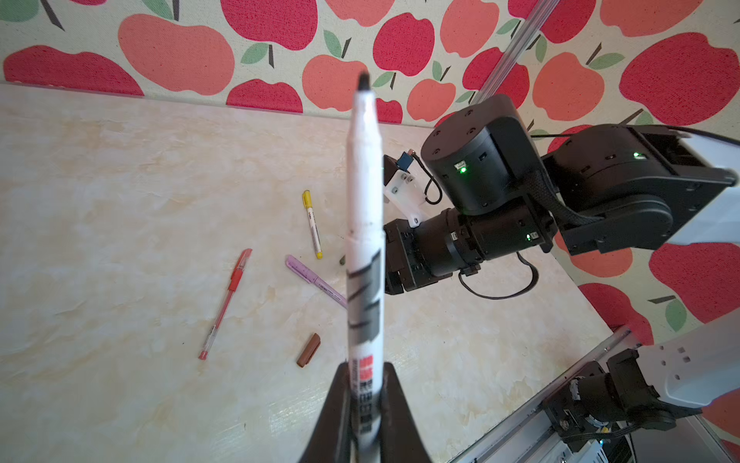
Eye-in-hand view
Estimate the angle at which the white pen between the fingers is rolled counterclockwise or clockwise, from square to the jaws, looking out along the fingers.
0 degrees
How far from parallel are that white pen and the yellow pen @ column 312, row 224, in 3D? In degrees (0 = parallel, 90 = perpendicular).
51 degrees
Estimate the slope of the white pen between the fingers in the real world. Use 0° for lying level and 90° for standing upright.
51 degrees
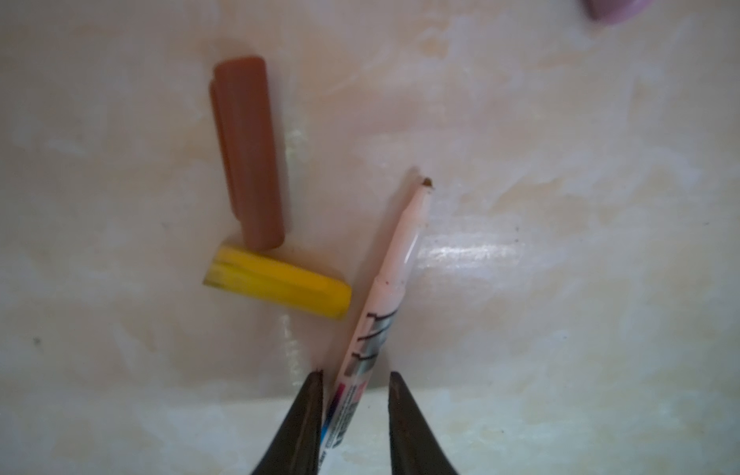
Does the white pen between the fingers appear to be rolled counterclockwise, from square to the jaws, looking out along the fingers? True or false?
false
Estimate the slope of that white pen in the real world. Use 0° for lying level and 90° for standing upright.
9 degrees
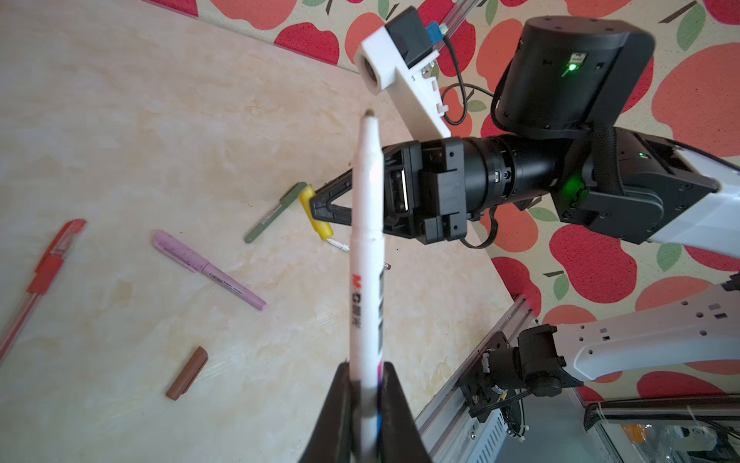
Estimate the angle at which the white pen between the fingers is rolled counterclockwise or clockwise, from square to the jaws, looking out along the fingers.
CW by 1 degree
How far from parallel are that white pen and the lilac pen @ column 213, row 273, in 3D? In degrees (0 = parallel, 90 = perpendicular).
53 degrees
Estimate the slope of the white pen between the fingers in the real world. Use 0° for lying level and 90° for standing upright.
34 degrees
